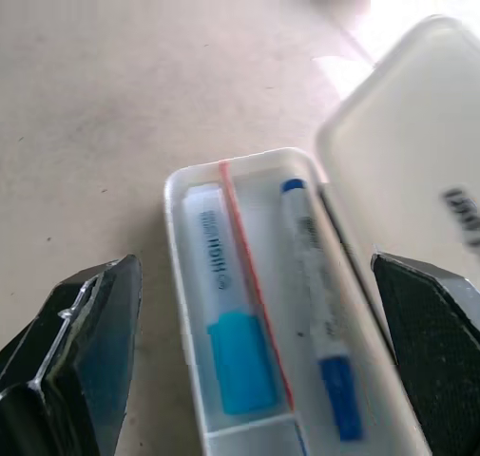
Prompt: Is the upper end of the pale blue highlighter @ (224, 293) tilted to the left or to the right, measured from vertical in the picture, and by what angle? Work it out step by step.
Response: Ends: upper (199, 186); lower (252, 411)
Result: To the left by 13 deg.

